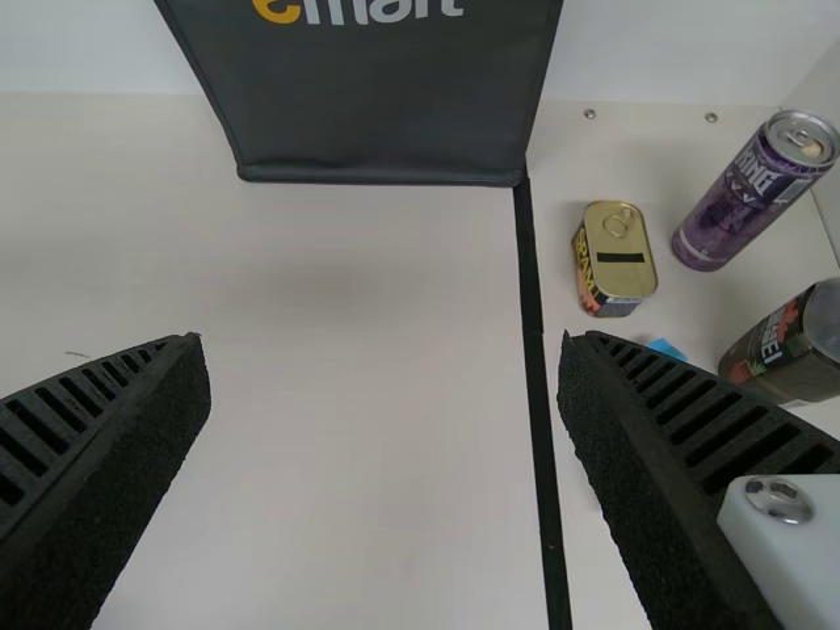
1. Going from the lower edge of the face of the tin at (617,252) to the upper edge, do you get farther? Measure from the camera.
yes
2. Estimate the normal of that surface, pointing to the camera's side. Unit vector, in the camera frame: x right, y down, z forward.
(0.01, -0.43, -0.90)
